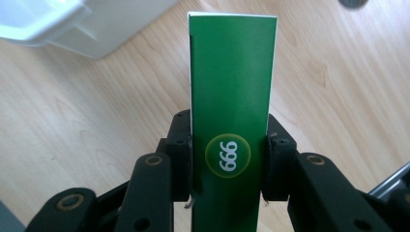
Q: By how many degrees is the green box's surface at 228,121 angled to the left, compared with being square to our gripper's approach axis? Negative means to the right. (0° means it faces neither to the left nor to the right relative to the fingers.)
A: -1
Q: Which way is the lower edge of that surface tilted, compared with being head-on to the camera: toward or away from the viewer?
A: Away from the viewer.
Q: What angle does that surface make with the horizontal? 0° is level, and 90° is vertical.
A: 8 degrees.
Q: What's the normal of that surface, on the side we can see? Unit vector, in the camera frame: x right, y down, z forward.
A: [0.02, 0.20, -0.98]
